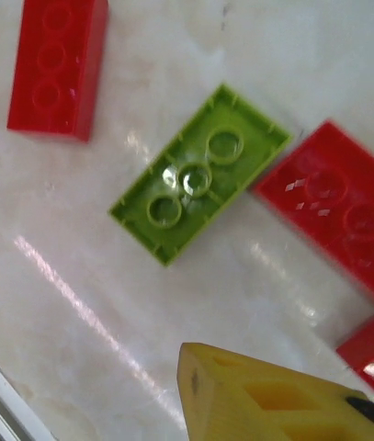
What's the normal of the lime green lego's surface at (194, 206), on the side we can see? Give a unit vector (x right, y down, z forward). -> (-0.03, 0.07, -1.00)
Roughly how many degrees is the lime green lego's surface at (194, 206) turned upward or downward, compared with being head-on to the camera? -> downward by 2 degrees
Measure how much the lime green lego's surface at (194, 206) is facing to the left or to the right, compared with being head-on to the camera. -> to the left by 1 degree
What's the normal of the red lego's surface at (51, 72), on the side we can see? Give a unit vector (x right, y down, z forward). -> (0.00, 0.03, -1.00)
